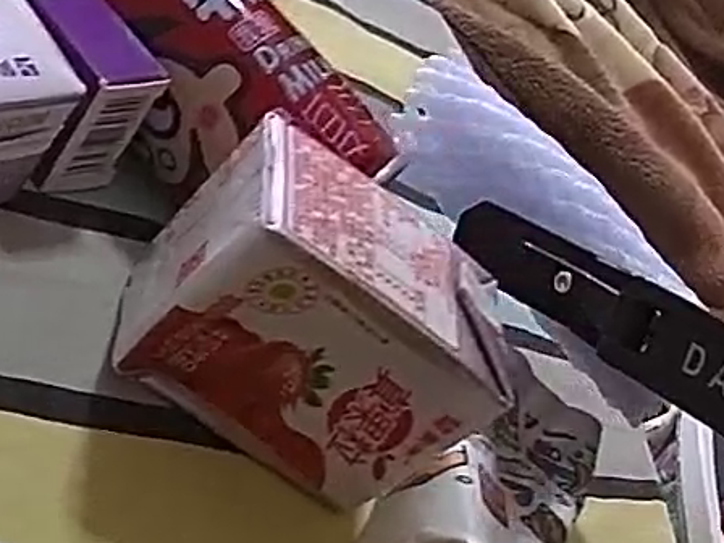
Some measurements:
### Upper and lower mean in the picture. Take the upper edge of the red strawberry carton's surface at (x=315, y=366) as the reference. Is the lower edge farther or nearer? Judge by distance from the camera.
Farther.

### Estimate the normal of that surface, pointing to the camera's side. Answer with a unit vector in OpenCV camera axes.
(0.00, 0.64, -0.77)

